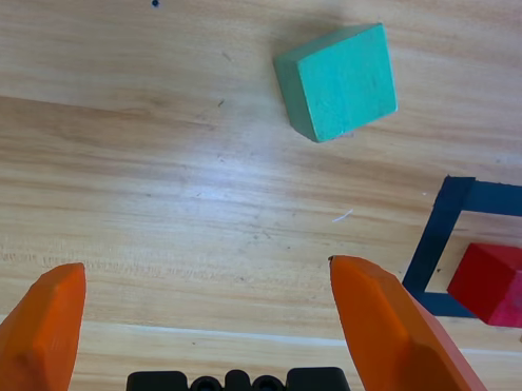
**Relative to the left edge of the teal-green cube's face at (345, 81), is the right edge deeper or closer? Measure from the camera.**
Deeper.

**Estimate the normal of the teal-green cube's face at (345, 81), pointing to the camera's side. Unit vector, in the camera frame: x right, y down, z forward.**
x=0.23, y=0.29, z=-0.93

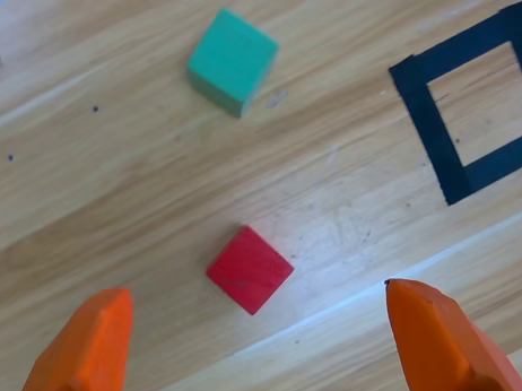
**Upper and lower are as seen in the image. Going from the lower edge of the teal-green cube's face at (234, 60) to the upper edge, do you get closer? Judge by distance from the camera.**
Nope.

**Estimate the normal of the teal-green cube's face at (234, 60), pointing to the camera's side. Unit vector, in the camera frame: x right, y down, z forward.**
x=0.06, y=-0.08, z=-0.99

